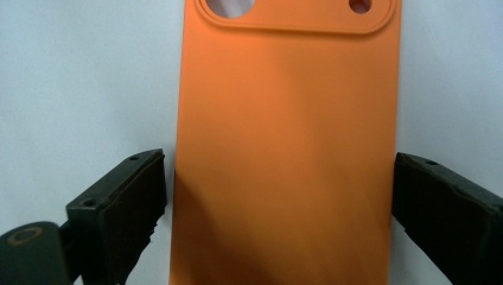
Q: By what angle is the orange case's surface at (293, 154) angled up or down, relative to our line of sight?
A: down by 5°
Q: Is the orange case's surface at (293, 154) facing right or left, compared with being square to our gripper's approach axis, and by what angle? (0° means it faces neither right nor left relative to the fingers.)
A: left by 1°
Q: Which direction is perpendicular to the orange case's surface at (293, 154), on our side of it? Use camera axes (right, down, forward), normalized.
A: x=-0.02, y=0.04, z=-1.00
